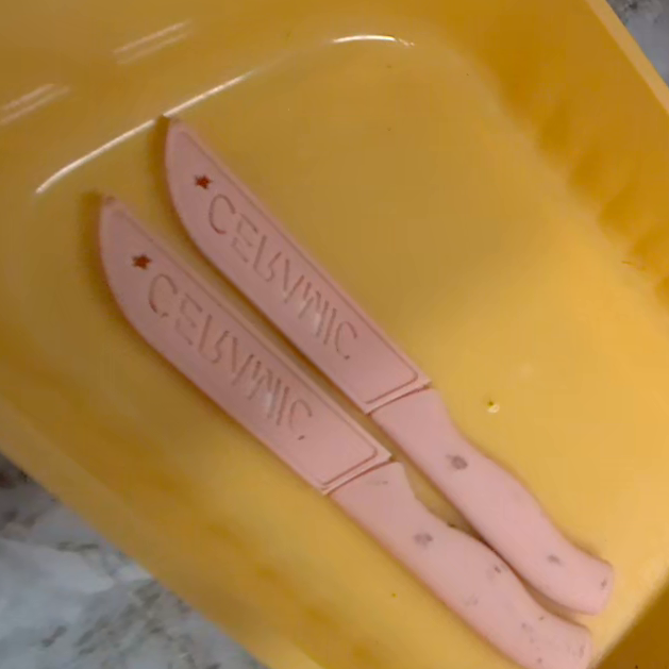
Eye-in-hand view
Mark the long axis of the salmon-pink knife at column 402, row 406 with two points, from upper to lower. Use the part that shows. column 145, row 135 and column 597, row 613
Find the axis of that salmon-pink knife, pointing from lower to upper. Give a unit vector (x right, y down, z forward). (-0.63, -0.76, 0.16)
